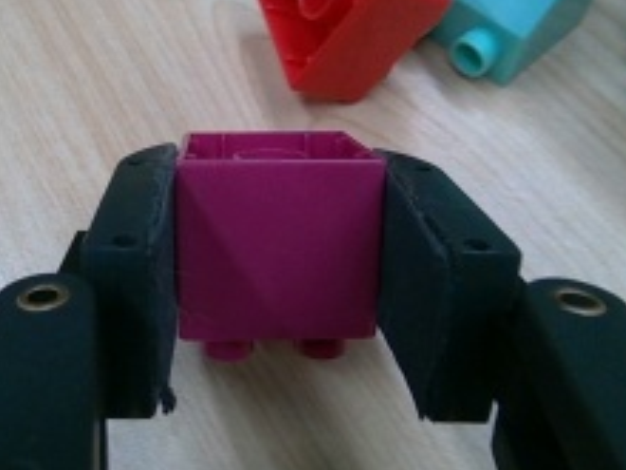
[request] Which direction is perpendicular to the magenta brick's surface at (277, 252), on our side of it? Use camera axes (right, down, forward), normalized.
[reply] (0.14, 0.21, -0.97)
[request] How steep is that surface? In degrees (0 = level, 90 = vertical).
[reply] 38 deg.
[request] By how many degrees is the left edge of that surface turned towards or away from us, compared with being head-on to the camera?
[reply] 5 deg towards us.
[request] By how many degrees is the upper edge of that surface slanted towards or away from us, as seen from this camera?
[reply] 14 deg towards us.
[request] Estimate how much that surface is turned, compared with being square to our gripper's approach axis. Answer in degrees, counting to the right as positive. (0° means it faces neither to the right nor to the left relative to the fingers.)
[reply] 0
